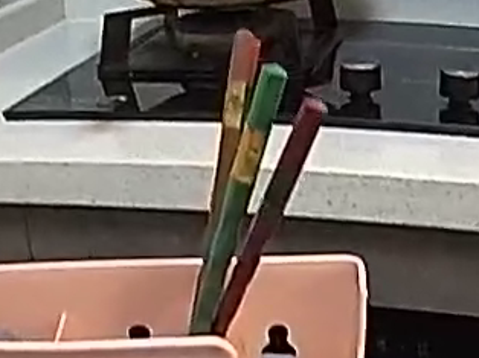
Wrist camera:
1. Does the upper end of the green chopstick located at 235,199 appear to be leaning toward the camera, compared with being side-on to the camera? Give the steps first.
Ends: upper 275,64; lower 194,334
Axis, lower to upper (right, down, forward): (0.26, -0.87, -0.42)
Result: Yep
